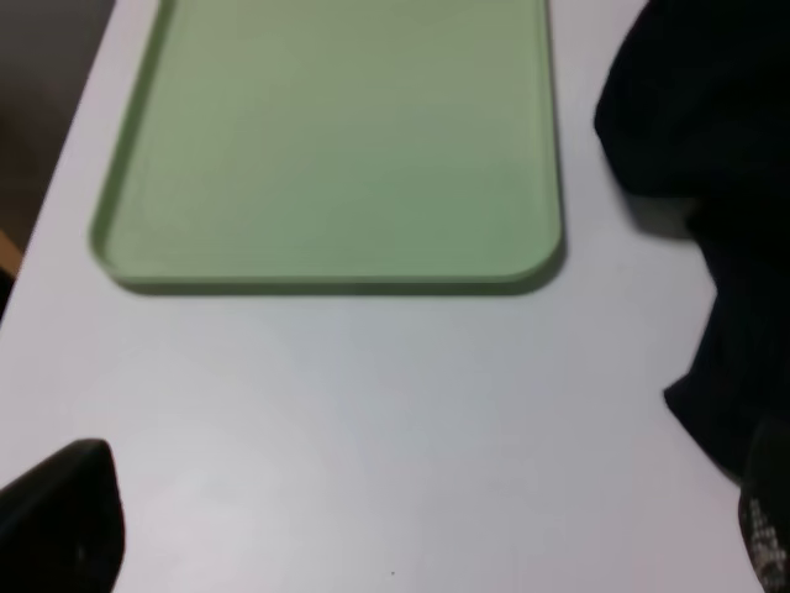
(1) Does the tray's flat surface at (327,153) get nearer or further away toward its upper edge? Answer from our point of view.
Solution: further away
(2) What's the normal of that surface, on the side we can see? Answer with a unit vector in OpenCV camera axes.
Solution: [-0.06, -0.51, -0.86]
